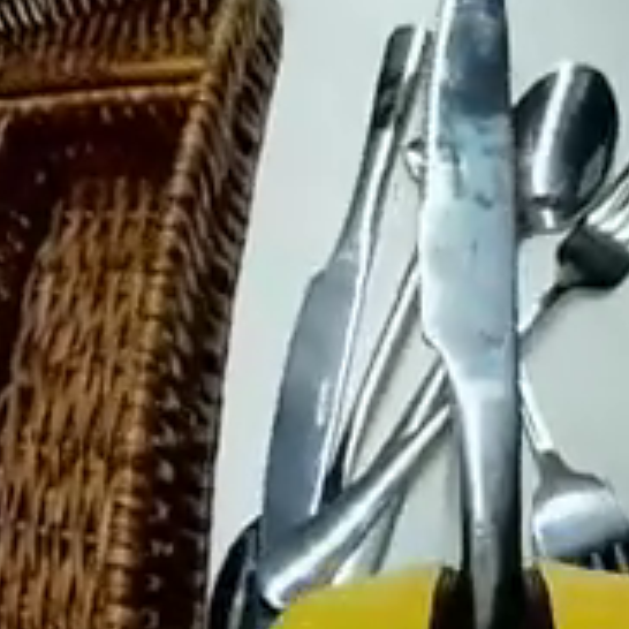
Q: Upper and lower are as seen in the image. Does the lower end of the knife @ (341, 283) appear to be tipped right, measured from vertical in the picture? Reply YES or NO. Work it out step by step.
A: Ends: lower (276, 539); upper (416, 28)
Result: NO
